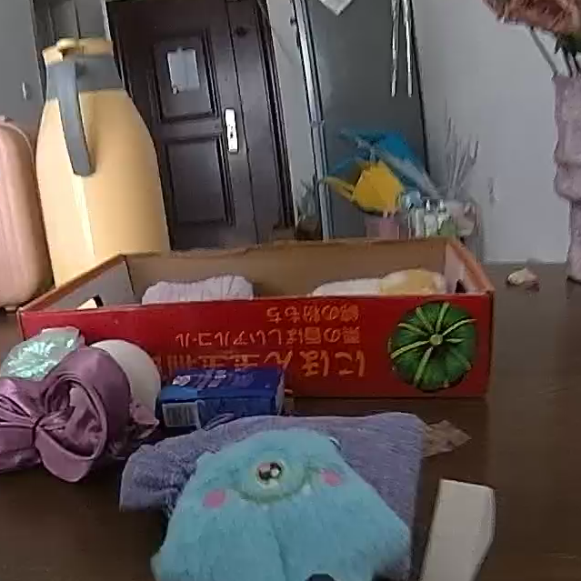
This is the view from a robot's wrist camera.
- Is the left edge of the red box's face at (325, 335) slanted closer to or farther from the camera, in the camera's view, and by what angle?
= farther from the camera by 3°
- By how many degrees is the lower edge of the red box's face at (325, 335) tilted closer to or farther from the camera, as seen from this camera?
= farther from the camera by 18°
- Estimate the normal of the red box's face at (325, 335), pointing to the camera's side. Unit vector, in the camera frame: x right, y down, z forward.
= (-0.10, 0.25, -0.96)
